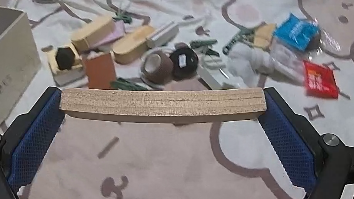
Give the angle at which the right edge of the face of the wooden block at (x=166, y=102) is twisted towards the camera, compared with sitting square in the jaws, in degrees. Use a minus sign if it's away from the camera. 1
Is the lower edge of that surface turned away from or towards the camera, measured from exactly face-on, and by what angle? 18° towards
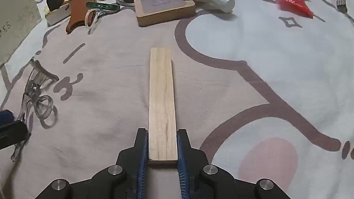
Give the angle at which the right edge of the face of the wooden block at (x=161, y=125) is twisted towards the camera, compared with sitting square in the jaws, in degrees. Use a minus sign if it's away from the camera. 4
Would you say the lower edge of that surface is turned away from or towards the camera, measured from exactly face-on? Towards
